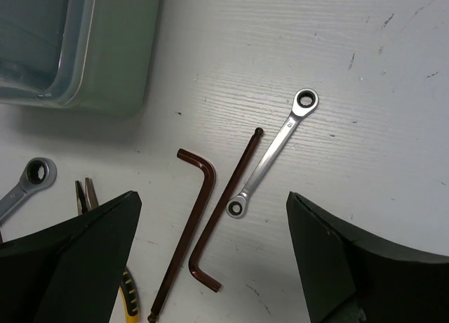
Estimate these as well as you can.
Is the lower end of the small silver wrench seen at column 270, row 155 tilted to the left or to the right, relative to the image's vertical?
left
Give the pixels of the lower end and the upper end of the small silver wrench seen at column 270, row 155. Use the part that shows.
column 231, row 217 and column 313, row 90
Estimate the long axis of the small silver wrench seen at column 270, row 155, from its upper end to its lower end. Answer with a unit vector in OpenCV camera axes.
x=-0.53, y=0.84, z=0.10
